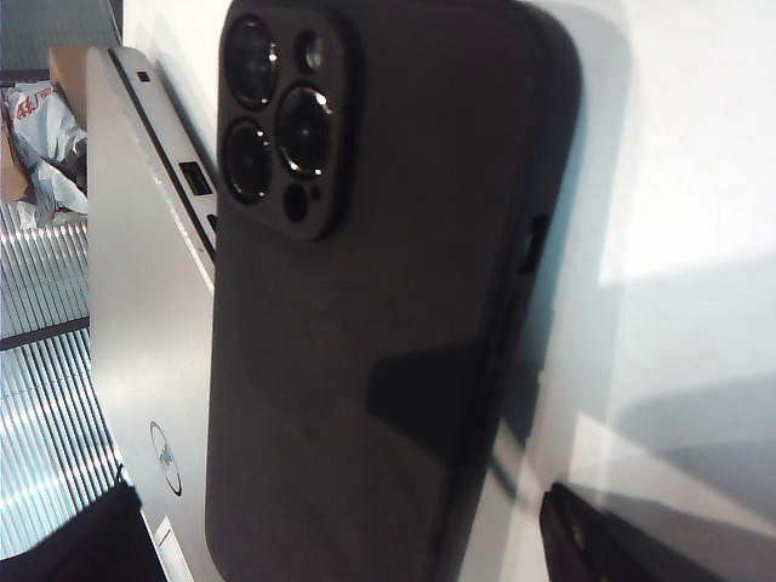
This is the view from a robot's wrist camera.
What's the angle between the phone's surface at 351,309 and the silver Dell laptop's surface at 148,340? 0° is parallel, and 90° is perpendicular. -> 10 degrees
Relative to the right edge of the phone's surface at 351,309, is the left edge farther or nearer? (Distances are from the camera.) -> farther
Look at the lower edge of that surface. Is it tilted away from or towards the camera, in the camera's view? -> away
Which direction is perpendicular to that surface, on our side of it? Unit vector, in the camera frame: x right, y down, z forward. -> x=-0.67, y=0.20, z=-0.71
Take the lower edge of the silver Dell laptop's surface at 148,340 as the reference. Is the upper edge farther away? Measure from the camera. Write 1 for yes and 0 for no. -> 0
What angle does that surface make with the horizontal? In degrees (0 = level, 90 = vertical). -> 2 degrees
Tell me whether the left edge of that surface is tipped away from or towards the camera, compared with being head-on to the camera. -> away
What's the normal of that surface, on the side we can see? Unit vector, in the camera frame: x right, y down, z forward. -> x=-0.77, y=0.27, z=-0.58
